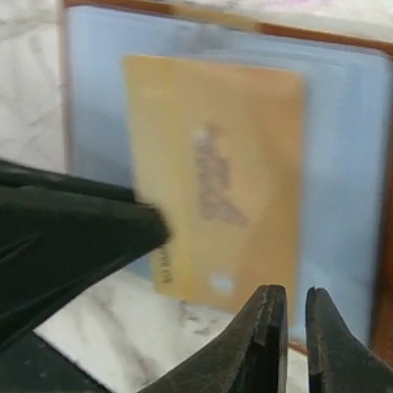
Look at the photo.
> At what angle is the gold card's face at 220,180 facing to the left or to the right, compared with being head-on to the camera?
to the left by 31°
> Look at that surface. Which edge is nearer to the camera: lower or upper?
the upper edge
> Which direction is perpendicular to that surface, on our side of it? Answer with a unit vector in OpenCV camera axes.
(-0.51, 0.39, -0.77)
